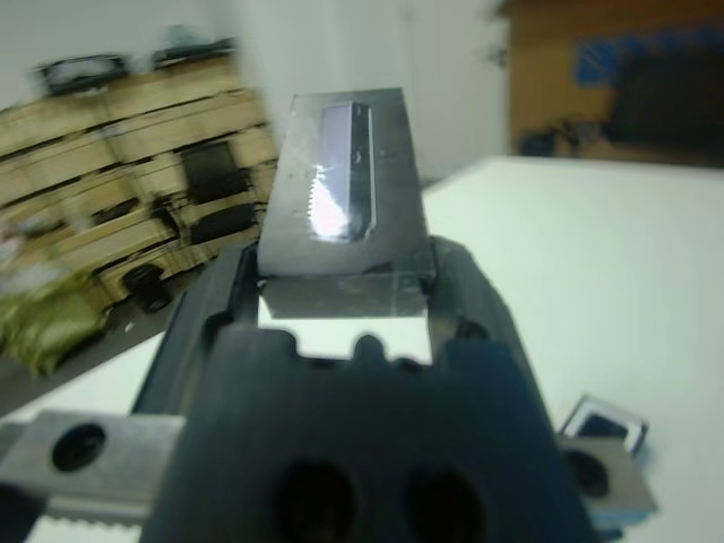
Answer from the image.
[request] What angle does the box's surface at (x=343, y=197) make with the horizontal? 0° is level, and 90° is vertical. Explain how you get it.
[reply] Normal (right, down, forward): (0.00, -0.57, -0.82)
Up: (-0.22, -0.84, -0.49)
Result: 28 degrees.
